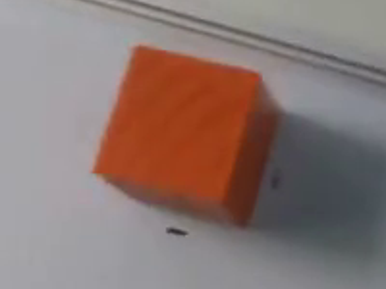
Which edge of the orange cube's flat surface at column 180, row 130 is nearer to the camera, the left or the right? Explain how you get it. Normal (right, down, forward): [-0.18, -0.17, -0.97]
Result: right
